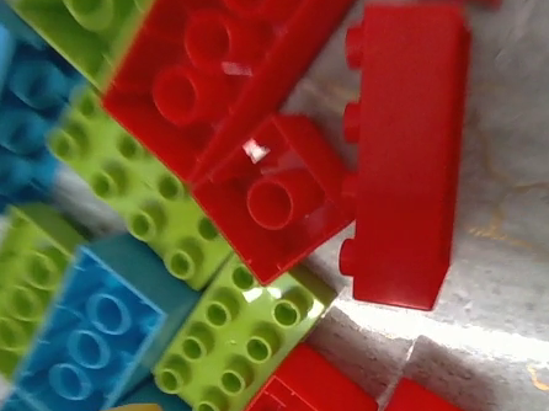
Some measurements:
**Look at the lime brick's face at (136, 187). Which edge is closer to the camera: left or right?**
Right.

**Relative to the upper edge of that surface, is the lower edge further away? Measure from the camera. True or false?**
True.

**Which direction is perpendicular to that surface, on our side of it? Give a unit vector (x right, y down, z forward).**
[-0.43, 0.20, -0.88]

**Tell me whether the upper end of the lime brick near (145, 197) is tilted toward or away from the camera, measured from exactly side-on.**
Away.

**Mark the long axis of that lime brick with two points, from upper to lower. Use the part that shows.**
(58, 108) and (220, 272)

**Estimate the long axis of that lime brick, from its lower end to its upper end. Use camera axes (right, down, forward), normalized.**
[-0.68, -0.71, 0.18]

